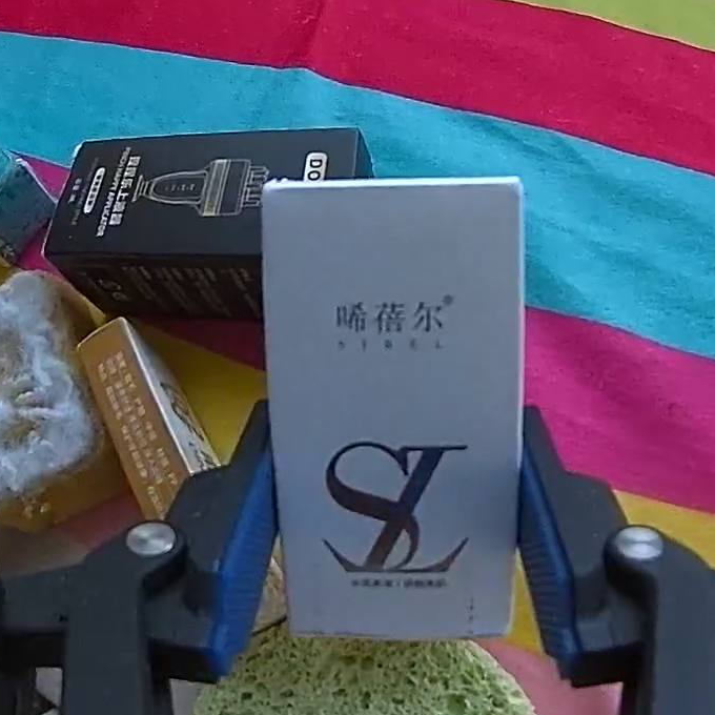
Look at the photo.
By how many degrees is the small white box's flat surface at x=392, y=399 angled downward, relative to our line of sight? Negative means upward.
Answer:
17
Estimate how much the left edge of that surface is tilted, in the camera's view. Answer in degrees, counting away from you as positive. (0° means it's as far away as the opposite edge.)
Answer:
2
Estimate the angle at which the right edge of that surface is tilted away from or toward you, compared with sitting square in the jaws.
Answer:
2 degrees toward
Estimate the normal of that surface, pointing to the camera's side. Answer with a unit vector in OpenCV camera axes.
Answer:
x=-0.09, y=0.24, z=-0.97
